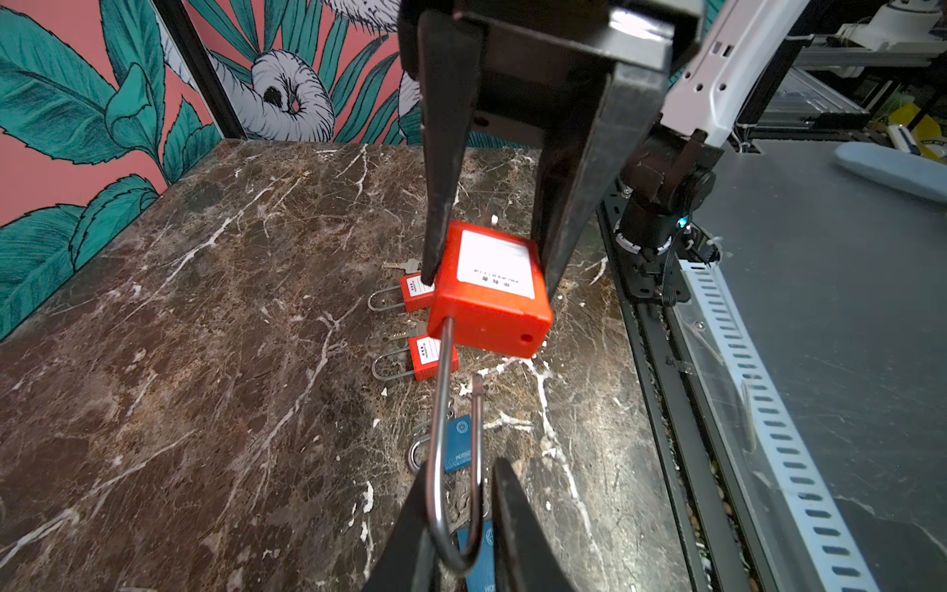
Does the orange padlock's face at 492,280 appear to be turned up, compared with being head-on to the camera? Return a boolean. True
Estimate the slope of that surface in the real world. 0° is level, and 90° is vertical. 15°
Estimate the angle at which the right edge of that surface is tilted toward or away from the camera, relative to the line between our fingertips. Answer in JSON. {"direction": "away", "degrees": 13}
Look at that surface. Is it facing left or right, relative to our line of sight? Right
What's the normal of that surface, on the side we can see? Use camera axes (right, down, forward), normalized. [0.25, -0.67, -0.70]
